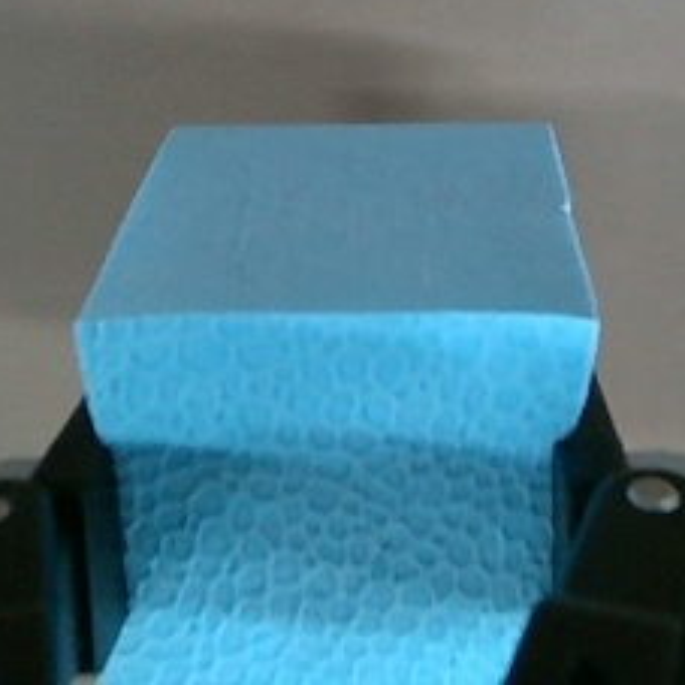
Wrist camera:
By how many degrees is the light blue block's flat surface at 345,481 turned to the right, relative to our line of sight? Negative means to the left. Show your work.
Normal (right, down, forward): [-0.05, 0.46, -0.89]
Result: -3
